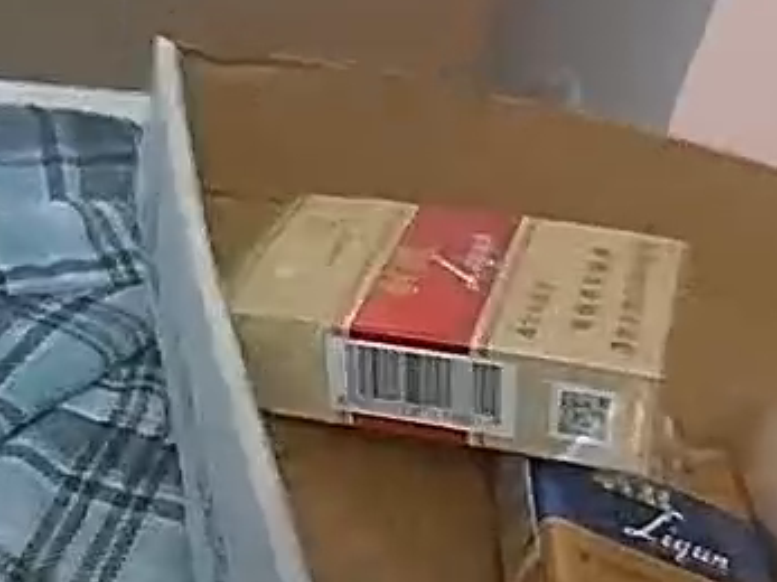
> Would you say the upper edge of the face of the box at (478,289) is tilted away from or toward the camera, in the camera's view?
away
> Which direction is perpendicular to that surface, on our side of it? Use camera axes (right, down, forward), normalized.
(0.00, -0.87, -0.49)
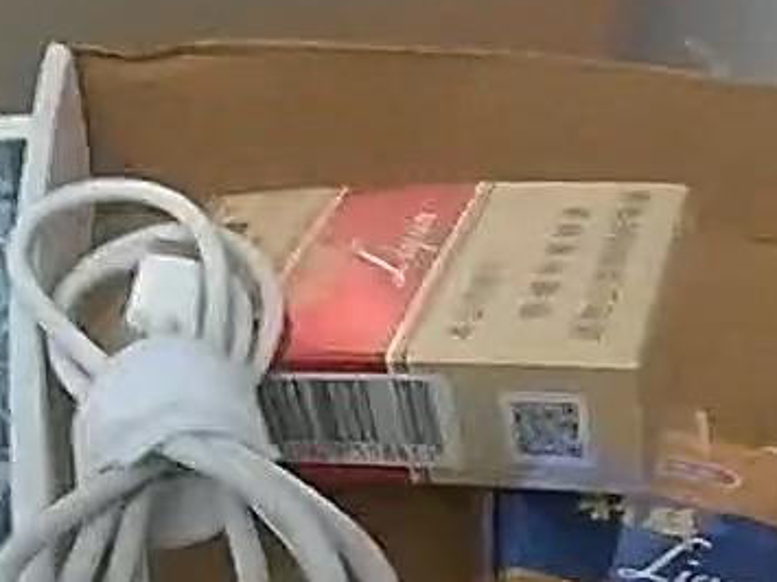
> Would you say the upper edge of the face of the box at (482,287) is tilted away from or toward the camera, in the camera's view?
away
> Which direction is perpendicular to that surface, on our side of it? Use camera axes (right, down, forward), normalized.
(-0.18, -0.85, -0.49)
